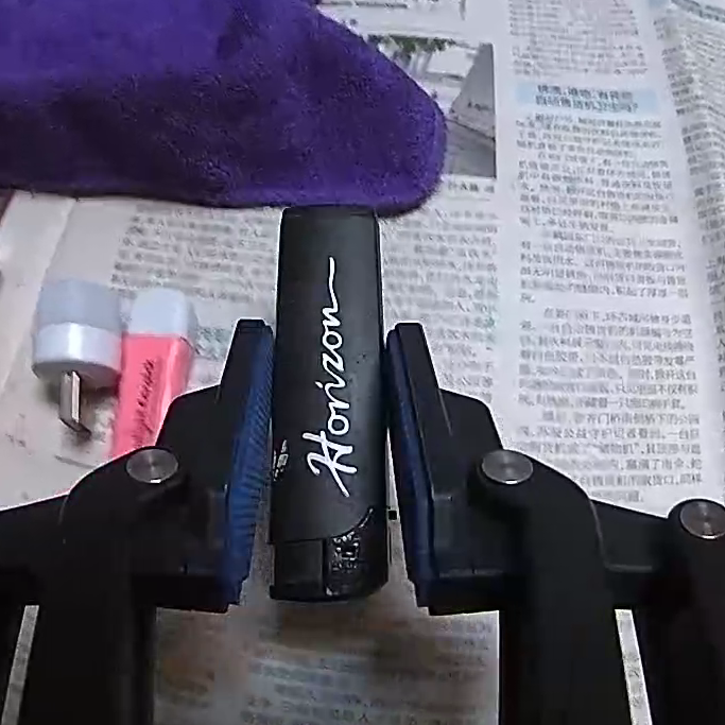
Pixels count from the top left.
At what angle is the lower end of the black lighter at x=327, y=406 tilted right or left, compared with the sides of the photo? 1 degree left
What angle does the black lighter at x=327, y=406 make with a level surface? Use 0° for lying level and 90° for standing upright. 6 degrees
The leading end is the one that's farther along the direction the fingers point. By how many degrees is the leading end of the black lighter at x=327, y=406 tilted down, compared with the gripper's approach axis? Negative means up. -45
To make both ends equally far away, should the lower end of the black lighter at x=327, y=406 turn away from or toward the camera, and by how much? turn it 12 degrees away from the camera
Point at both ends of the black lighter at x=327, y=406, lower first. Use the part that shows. x=325, y=603 and x=329, y=208
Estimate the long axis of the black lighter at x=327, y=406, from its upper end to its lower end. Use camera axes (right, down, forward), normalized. [0.01, 0.97, -0.25]
